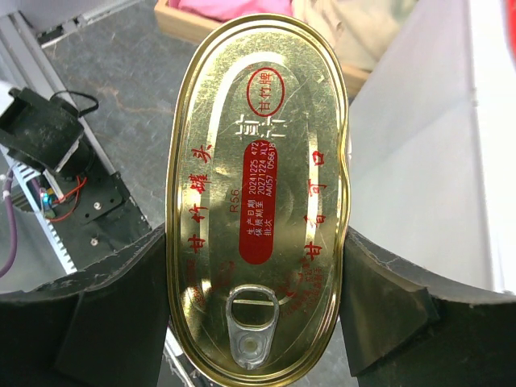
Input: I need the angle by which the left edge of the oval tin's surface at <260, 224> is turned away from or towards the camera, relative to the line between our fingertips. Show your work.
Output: Normal (right, down, forward): [-0.06, -0.05, -1.00]
Line between the fingertips: [1.00, 0.00, 0.01]
Result: 4° away
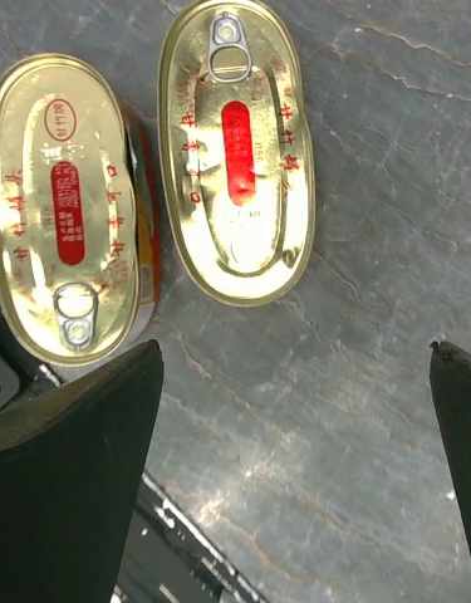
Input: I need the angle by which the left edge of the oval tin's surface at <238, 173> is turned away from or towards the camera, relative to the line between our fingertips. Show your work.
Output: Normal (right, down, forward): [-0.13, 0.04, -0.99]
Line between the fingertips: [0.99, 0.00, -0.12]
Result: 0°
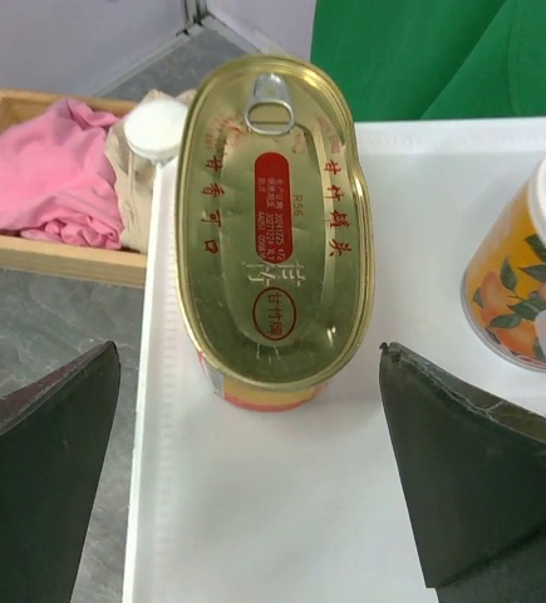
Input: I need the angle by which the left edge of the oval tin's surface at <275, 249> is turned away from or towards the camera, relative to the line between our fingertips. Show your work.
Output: Normal (right, down, forward): [0.08, -0.38, -0.92]
Line between the fingertips: [1.00, 0.00, 0.05]
Result: 2° towards
